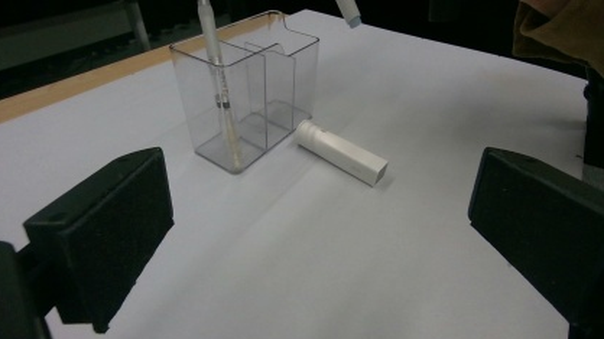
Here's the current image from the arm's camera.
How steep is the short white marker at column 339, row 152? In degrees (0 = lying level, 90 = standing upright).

3°

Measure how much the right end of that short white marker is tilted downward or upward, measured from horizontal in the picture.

down by 28°

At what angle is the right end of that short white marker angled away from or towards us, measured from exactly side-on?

towards by 20°

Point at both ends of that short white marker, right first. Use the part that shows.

column 383, row 175 and column 296, row 128

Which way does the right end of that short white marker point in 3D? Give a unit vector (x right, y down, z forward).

[0.78, 0.47, -0.41]

